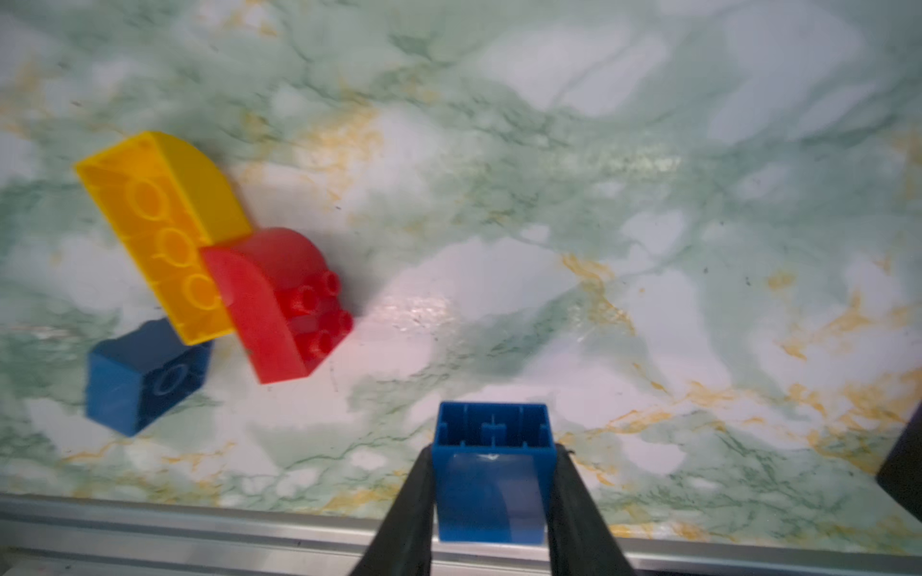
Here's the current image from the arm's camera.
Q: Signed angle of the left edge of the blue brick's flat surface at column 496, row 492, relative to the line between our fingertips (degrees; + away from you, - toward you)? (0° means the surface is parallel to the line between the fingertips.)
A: 5
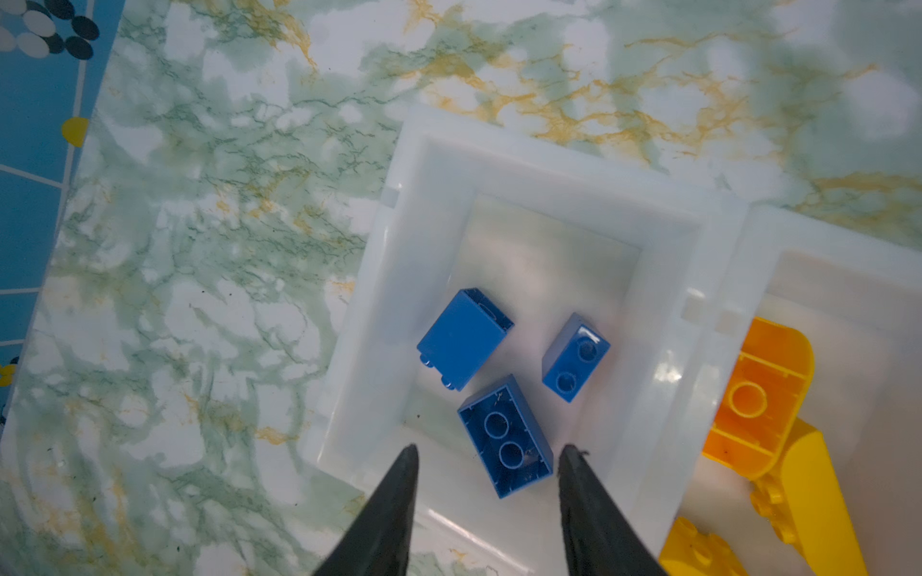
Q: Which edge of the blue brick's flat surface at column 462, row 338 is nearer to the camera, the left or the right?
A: right
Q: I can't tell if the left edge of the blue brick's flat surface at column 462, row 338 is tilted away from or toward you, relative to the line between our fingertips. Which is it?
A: away
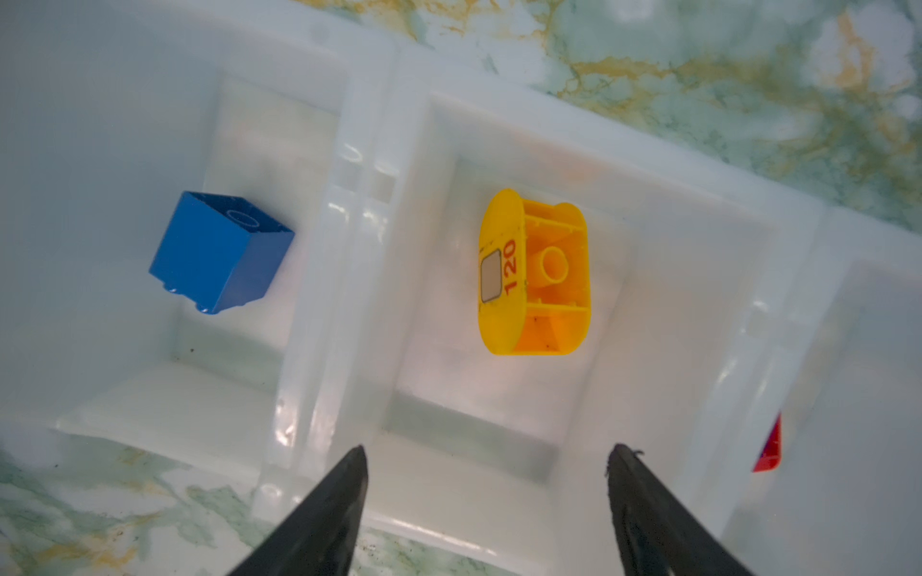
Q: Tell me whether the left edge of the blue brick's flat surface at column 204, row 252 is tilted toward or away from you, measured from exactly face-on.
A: away
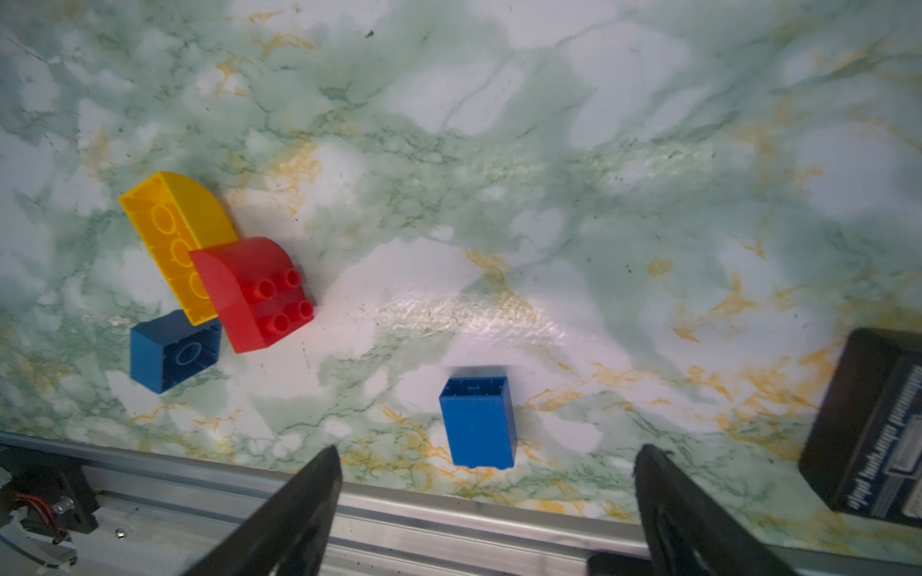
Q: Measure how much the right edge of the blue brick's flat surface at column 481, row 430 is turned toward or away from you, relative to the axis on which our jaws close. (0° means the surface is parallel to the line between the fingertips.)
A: toward by 12°
